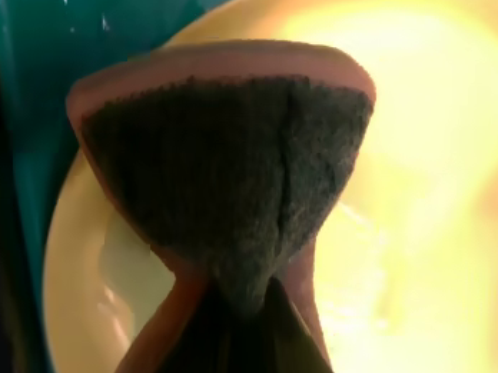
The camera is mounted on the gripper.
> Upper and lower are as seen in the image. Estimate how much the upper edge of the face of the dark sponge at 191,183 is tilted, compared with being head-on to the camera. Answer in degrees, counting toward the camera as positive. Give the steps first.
Normal (right, down, forward): (-0.12, 0.14, -0.98)
Result: 8
